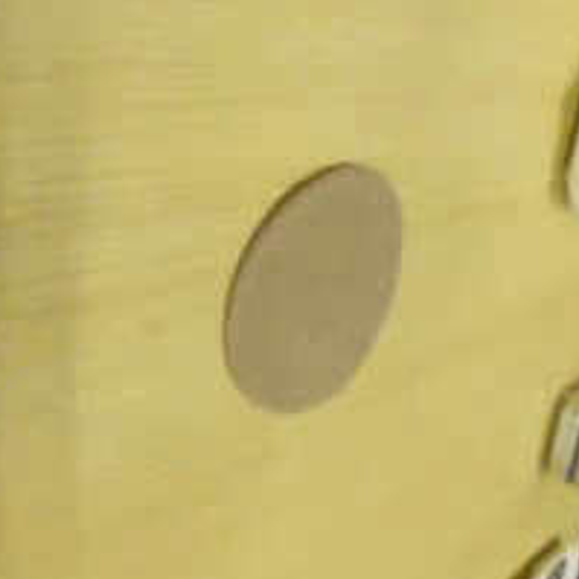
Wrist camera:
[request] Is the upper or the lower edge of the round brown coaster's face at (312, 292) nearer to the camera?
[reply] Upper.
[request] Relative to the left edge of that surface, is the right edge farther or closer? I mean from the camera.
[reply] Farther.
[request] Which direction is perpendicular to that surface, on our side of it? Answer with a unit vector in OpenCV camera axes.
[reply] x=0.74, y=0.35, z=-0.57
